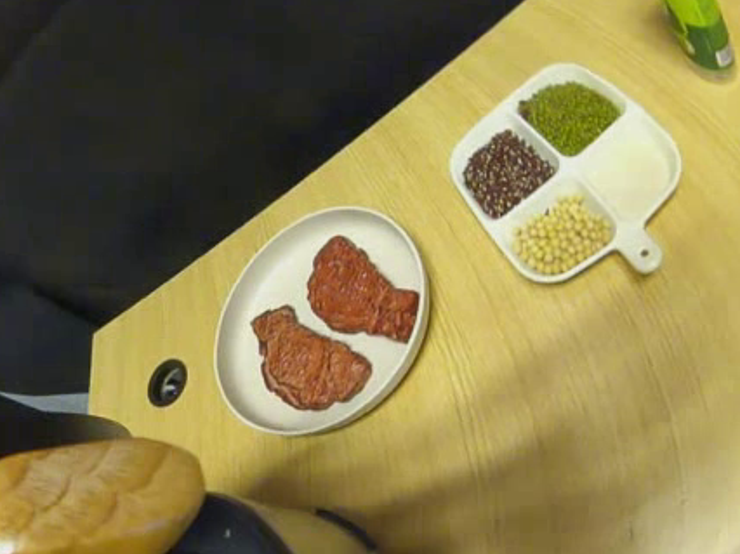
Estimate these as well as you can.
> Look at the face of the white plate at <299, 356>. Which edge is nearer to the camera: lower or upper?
lower
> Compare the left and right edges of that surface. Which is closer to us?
right
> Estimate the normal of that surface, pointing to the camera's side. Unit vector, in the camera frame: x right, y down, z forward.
x=-0.53, y=-0.42, z=-0.73
